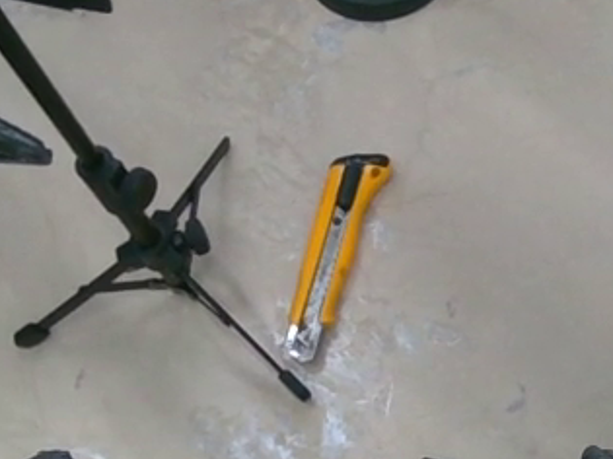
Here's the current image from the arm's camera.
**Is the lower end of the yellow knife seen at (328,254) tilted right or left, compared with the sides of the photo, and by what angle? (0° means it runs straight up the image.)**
16° left.

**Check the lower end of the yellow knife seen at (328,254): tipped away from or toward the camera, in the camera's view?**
Toward the camera.

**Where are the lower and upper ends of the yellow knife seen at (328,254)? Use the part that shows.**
(298,361) and (359,146)

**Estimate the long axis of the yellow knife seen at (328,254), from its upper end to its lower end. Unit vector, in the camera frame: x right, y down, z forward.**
[-0.27, 0.90, -0.34]

